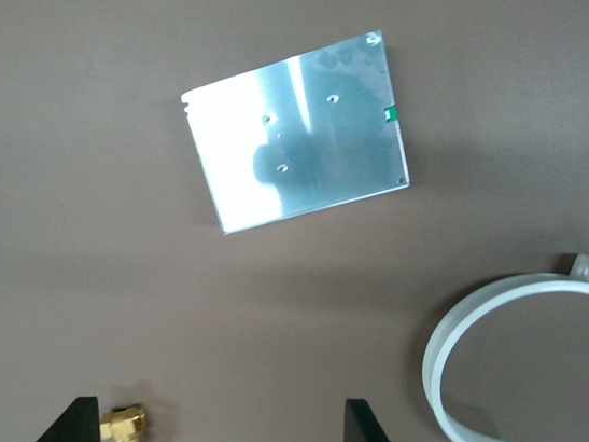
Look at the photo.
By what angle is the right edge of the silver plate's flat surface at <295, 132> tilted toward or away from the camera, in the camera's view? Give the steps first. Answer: Normal (right, down, forward): (0.01, 0.21, -0.98)
Result: 1° away from the camera
